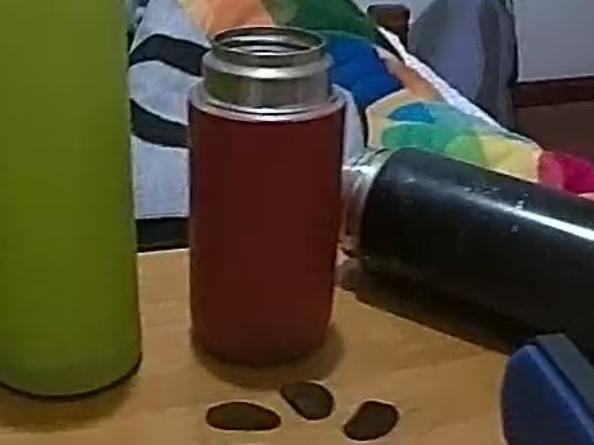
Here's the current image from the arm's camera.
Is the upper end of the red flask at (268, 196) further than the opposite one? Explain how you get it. Ends: upper (267, 28); lower (266, 364)
Axis, lower to upper (right, down, forward): (0.01, -0.90, -0.43)
Result: No.
